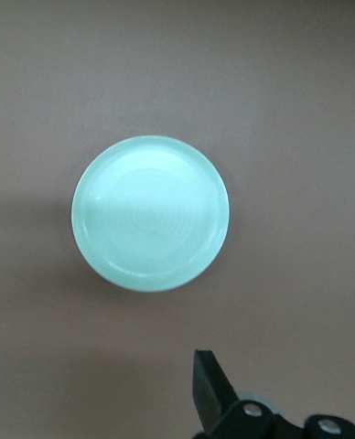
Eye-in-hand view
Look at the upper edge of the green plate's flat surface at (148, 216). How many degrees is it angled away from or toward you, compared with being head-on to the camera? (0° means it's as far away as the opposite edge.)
10° toward me.

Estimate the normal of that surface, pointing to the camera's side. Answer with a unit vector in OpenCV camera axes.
x=0.16, y=0.18, z=-0.97

